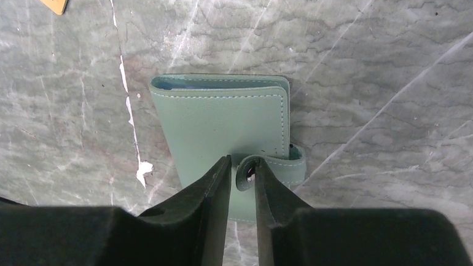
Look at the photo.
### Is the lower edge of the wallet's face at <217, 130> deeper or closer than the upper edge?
Deeper.

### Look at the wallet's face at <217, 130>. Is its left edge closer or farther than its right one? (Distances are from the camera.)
Farther.

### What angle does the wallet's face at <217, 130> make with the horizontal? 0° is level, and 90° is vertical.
5°.

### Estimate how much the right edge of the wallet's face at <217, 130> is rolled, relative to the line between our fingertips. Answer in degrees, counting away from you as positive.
-10

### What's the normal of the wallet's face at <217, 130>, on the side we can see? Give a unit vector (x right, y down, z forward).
[-0.22, 0.61, -0.76]

